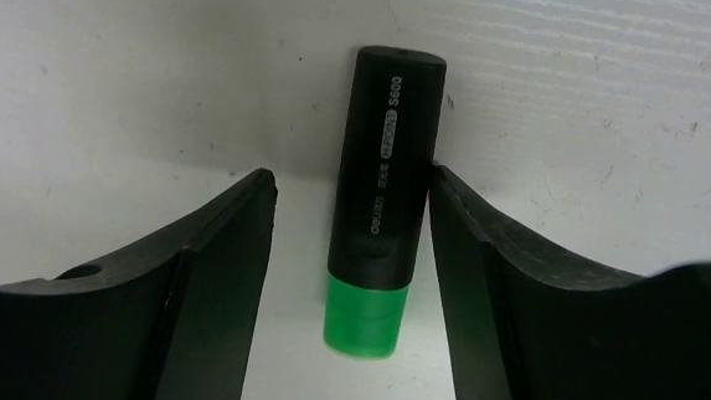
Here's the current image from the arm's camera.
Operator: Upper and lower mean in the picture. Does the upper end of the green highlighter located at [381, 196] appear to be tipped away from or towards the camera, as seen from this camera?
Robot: Towards the camera
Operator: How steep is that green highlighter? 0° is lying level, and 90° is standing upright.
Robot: 5 deg
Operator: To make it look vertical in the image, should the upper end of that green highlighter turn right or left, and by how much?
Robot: Turn it 8 deg left
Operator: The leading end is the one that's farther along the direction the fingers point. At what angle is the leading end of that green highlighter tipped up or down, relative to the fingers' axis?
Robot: 60 deg up
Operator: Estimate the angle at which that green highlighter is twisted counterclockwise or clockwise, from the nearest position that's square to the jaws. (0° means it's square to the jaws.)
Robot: 9 deg clockwise
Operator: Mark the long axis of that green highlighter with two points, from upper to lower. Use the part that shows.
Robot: [403, 49] and [357, 357]
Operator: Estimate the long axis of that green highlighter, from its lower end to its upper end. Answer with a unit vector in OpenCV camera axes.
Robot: x=0.11, y=-0.86, z=-0.50
